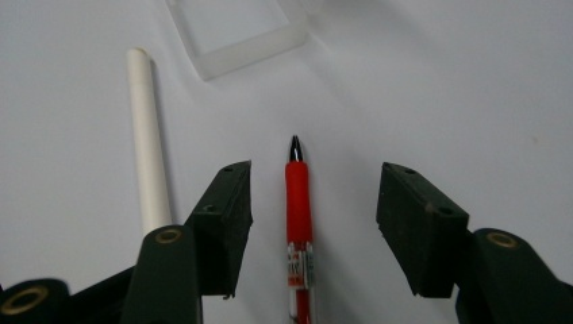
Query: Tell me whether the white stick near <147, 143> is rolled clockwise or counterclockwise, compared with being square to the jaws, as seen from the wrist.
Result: counterclockwise
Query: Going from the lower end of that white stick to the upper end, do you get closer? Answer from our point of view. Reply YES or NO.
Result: NO
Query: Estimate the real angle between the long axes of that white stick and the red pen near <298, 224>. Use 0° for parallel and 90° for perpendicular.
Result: 13°
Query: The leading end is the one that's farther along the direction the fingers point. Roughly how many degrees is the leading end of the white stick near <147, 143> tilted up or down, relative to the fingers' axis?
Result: up by 51°
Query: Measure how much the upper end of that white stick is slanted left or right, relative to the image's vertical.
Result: left by 5°
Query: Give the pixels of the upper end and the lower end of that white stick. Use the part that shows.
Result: <139, 49> and <156, 232>
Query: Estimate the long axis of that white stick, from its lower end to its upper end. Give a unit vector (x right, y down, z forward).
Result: x=-0.25, y=-0.90, z=0.35
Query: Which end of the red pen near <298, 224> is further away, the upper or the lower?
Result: upper
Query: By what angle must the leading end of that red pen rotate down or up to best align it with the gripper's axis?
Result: turn it down by 50°
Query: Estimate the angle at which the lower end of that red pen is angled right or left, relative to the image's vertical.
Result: right by 2°
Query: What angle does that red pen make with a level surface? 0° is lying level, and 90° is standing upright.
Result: 1°
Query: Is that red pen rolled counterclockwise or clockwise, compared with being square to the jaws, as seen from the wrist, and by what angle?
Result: counterclockwise by 2°
